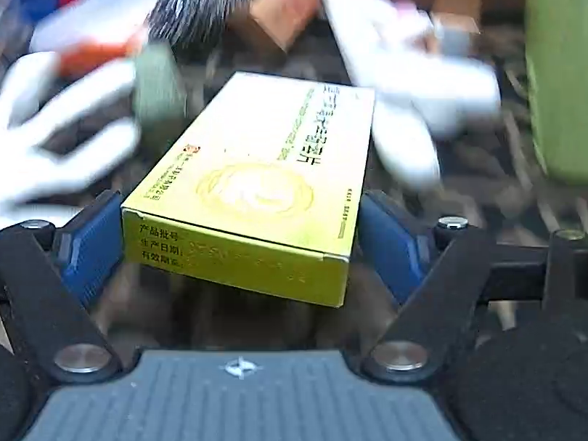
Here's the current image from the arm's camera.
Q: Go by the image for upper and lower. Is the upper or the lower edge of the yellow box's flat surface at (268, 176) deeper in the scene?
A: upper
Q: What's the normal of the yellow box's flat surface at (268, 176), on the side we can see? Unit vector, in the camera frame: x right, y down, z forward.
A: [0.04, -0.77, -0.64]
